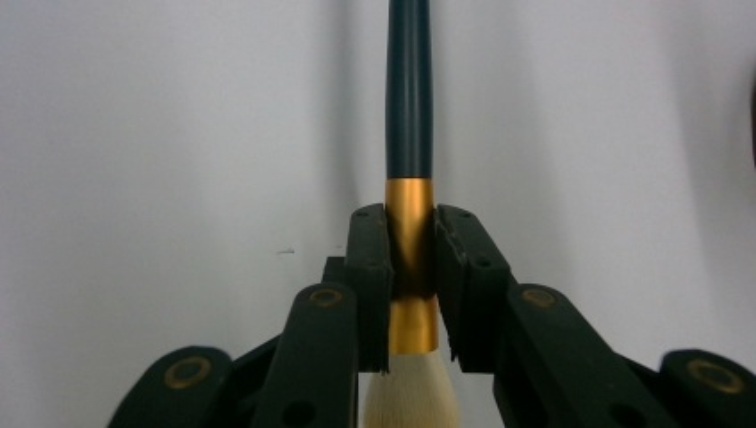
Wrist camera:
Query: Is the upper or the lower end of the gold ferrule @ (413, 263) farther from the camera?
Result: Lower.
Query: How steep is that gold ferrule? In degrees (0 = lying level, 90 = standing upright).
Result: 5 degrees.
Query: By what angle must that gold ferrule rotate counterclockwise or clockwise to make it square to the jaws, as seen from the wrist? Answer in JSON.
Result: {"turn": "clockwise", "degrees": 4}
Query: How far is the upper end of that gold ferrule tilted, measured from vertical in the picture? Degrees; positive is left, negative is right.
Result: 3
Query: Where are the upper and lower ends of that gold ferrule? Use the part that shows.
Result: (408, 178) and (418, 353)
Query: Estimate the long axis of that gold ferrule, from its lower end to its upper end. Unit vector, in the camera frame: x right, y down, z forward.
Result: [-0.06, -0.99, -0.11]
